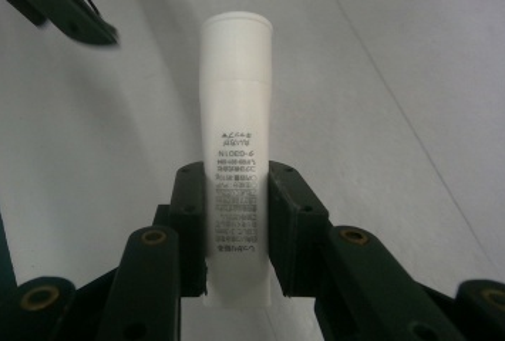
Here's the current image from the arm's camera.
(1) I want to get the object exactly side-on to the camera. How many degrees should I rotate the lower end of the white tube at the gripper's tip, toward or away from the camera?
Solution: turn it away from the camera by 6°
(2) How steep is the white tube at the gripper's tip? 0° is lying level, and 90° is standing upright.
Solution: 6°
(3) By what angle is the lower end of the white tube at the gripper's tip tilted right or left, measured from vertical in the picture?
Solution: left by 1°
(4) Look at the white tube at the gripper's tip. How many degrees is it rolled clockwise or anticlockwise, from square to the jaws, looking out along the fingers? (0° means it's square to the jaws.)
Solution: clockwise by 1°
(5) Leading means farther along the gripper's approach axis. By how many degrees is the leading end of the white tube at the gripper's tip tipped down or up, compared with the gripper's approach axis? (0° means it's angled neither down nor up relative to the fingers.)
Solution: up by 68°
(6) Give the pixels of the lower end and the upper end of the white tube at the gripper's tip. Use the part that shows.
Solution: column 233, row 307 and column 237, row 12
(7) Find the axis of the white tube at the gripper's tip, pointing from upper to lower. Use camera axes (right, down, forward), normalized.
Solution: (-0.01, 1.00, -0.06)
